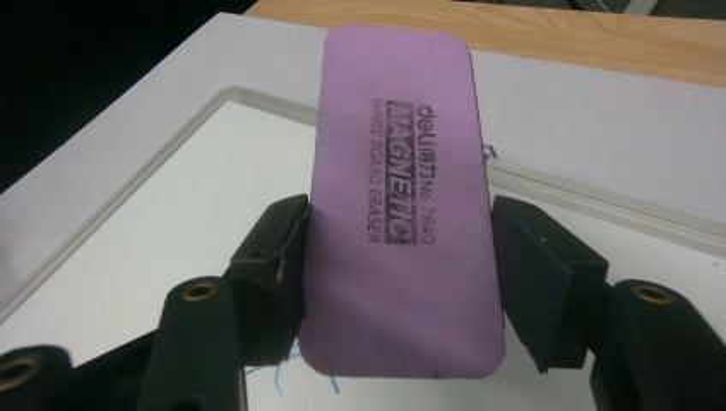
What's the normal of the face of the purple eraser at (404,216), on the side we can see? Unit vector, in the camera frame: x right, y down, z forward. x=0.01, y=-0.32, z=-0.95
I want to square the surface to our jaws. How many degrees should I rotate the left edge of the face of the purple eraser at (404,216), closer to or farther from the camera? 0°
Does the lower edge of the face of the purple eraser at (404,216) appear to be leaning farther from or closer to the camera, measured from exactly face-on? closer to the camera
